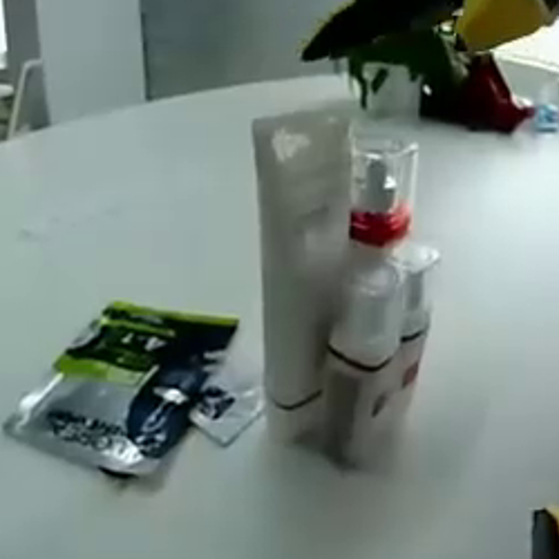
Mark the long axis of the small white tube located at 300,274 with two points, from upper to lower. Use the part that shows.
306,109 and 291,439
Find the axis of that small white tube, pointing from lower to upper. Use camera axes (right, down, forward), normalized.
(0.02, -0.89, -0.46)
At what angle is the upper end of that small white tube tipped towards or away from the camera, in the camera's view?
towards by 31°
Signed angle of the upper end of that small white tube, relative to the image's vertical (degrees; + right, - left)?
3
